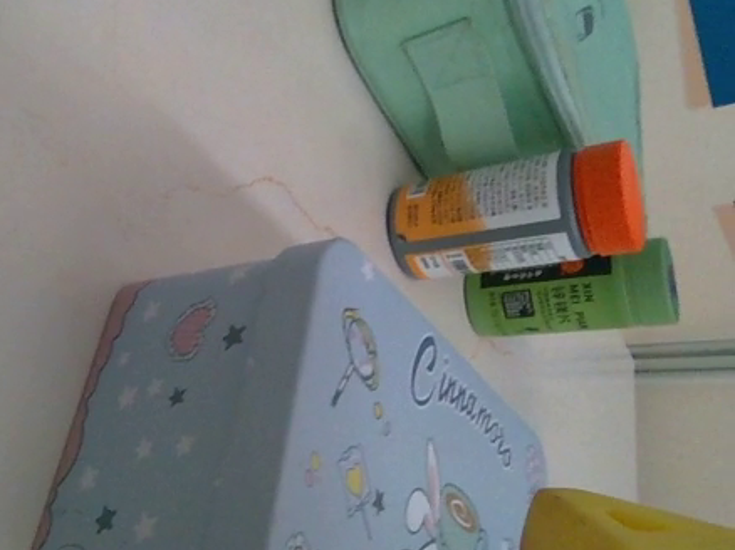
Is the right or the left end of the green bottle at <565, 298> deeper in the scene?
the left end
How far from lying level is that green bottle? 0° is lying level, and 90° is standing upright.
88 deg
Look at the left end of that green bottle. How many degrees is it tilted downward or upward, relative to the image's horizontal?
7 deg downward
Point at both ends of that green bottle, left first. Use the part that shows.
<467, 311> and <677, 284>
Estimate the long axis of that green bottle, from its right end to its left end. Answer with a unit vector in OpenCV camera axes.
(-0.87, 0.16, 0.46)
